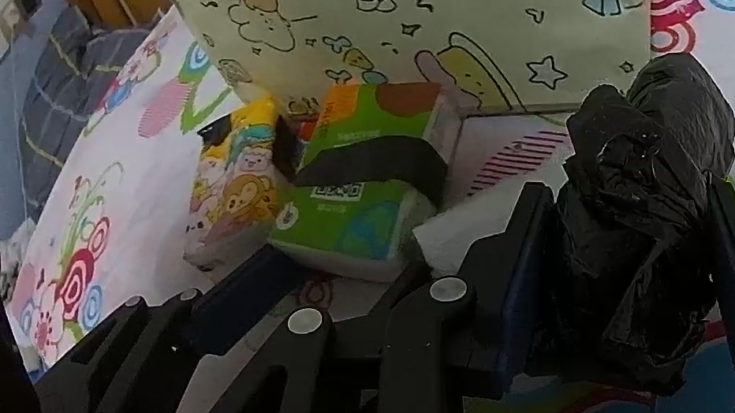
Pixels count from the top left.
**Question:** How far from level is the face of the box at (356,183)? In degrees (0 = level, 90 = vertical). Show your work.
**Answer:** Normal (right, down, forward): [-0.47, -0.47, -0.75]
Up: [-0.47, -0.52, -0.71]
Result: 4°

